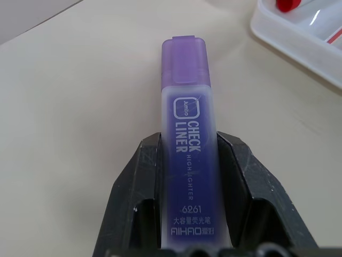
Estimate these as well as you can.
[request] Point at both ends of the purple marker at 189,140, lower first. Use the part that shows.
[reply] 195,250 and 182,36
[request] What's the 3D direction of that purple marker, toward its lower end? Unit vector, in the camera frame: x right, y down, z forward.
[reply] [0.02, 0.91, -0.41]
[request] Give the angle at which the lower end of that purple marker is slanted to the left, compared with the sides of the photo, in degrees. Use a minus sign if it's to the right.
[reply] -3
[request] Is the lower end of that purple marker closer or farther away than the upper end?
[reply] Closer
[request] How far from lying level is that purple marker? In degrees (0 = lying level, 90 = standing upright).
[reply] 1 deg
